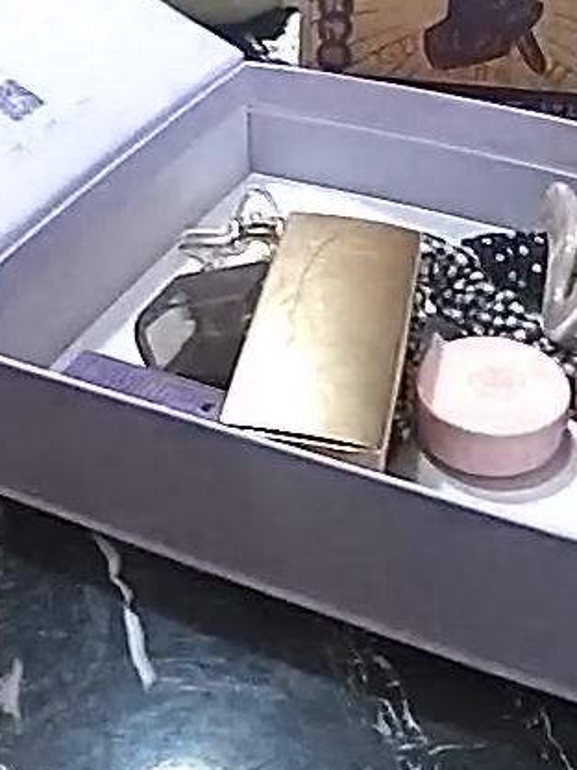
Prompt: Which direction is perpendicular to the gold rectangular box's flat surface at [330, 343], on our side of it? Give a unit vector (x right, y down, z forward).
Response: [0.06, -0.70, -0.71]

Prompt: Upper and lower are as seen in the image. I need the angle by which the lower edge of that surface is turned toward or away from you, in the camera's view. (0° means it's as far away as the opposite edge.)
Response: 47 degrees toward

